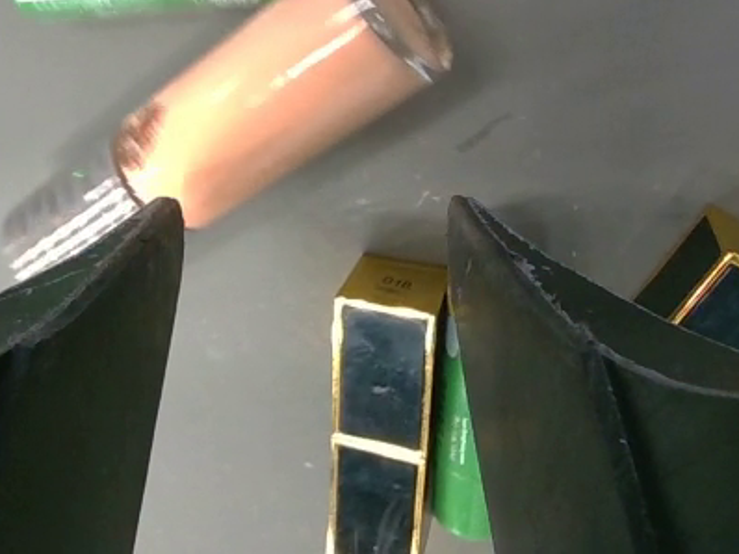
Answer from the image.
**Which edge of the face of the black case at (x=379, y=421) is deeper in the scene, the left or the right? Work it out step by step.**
Normal (right, down, forward): x=-0.25, y=0.45, z=-0.86
Result: Left.

